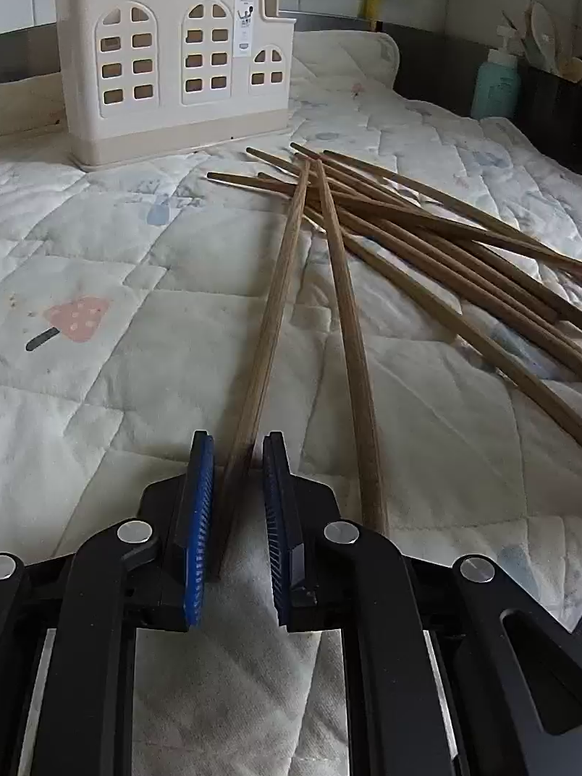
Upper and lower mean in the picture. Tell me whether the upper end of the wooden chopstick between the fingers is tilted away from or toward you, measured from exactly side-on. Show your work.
Ends: upper x=306, y=163; lower x=208, y=576
Axis, lower to upper (right, down, forward): x=0.13, y=-0.76, z=0.64
Result: away
